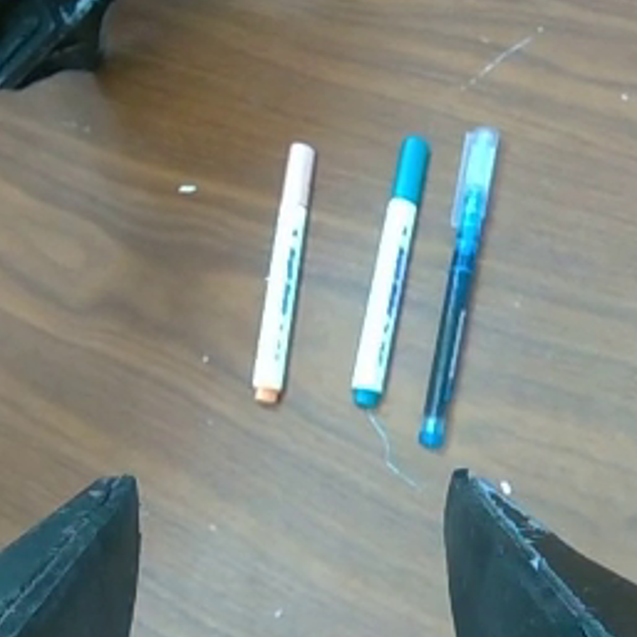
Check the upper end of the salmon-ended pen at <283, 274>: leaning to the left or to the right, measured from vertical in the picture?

right

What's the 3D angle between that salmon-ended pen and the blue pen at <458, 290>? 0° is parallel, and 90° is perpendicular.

3°

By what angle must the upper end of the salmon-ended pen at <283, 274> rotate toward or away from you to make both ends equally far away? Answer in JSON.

{"turn": "toward", "degrees": 16}

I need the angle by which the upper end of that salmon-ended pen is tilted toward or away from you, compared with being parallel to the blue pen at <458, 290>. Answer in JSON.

{"direction": "away", "degrees": 1}

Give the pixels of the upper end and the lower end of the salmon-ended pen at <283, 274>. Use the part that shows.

<302, 143> and <265, 403>

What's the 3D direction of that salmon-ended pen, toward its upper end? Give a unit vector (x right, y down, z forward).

[0.13, -0.96, 0.24]

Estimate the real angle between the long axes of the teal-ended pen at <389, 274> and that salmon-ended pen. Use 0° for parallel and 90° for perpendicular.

5°

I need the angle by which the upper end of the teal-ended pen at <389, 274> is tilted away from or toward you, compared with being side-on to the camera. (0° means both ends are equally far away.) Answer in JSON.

{"direction": "away", "degrees": 15}

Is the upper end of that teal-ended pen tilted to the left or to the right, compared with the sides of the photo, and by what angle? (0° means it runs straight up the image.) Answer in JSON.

{"direction": "right", "degrees": 12}

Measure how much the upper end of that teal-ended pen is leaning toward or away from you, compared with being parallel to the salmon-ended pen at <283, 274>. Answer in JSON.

{"direction": "toward", "degrees": 2}

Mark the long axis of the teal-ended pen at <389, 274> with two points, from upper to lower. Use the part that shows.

<418, 137> and <362, 407>

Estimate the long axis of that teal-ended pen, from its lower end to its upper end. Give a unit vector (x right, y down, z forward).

[0.21, -0.96, 0.20]

